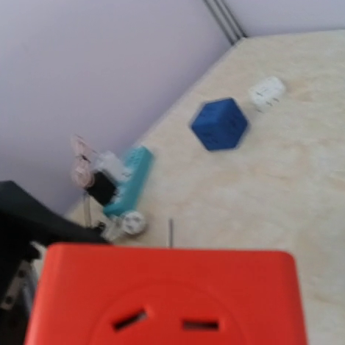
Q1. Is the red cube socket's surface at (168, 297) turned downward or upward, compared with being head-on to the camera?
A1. Up

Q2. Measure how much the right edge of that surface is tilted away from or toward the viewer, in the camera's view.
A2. 1° toward

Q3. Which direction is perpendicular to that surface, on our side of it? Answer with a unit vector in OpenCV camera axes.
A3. x=-0.01, y=-0.67, z=-0.75

